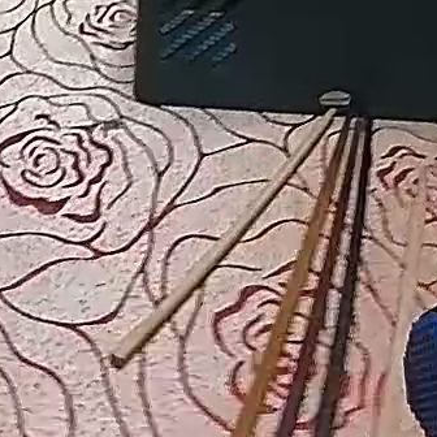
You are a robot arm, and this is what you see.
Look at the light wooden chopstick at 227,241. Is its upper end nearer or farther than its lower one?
Farther
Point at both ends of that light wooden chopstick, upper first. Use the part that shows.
335,111 and 114,367
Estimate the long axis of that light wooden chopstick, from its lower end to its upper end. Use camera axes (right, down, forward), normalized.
(0.48, -0.53, 0.70)
